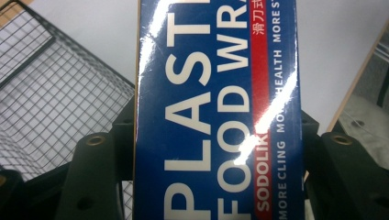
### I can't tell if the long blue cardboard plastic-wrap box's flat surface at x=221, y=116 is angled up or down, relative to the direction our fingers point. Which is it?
up

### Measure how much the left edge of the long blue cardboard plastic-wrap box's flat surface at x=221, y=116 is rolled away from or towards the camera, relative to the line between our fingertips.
2° away from the camera

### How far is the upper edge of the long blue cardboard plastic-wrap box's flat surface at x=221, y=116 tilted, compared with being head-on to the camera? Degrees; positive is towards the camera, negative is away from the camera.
-5

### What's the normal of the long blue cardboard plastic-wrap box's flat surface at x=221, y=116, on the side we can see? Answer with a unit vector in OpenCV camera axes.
x=-0.04, y=-0.12, z=-0.99

